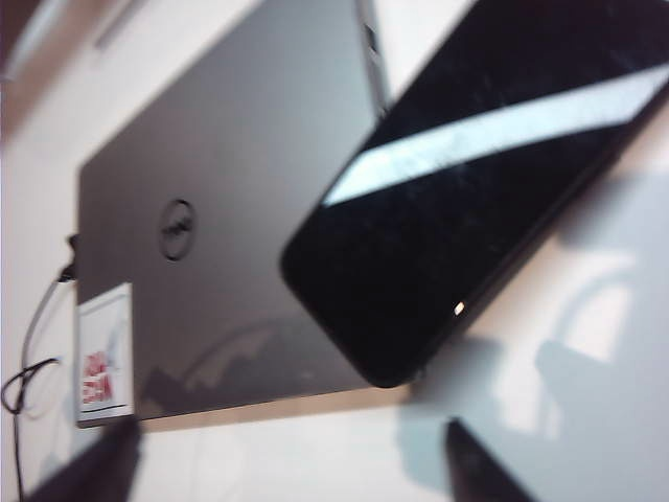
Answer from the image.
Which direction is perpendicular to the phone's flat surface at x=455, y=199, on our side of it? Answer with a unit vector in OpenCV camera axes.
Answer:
[-0.52, -0.19, -0.83]
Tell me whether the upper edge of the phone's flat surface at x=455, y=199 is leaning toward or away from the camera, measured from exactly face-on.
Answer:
away
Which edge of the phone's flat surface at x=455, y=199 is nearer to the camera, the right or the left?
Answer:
right
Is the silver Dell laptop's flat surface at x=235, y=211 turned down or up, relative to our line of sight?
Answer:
up
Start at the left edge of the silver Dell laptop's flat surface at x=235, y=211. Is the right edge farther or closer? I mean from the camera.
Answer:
closer
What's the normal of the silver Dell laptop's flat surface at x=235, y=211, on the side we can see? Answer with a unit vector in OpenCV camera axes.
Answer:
[-0.66, -0.12, -0.74]
